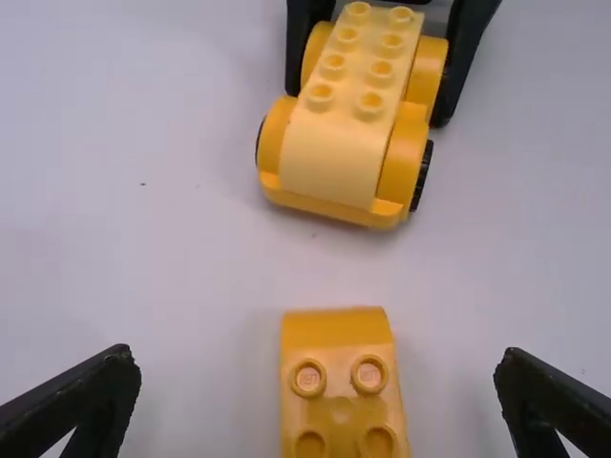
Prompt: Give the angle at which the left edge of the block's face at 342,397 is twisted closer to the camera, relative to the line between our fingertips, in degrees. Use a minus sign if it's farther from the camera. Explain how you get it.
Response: Normal (right, down, forward): x=-0.06, y=-0.52, z=-0.85
Line between the fingertips: x=1.00, y=-0.01, z=-0.03
Result: -2

